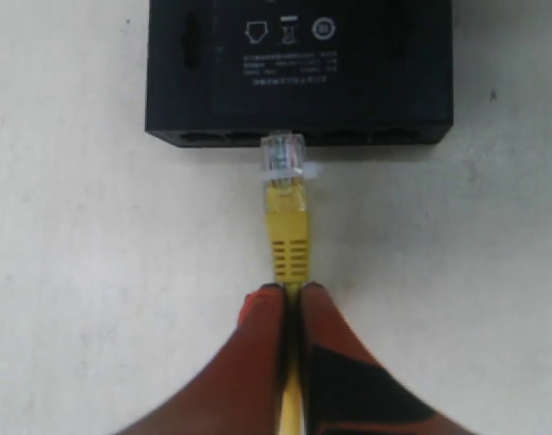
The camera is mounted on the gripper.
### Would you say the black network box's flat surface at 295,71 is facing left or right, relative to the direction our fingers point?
left

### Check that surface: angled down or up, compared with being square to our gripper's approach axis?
up

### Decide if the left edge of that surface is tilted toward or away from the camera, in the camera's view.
away

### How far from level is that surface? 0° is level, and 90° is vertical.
2°

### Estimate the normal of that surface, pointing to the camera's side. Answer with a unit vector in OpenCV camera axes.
[-0.19, -0.02, -0.98]

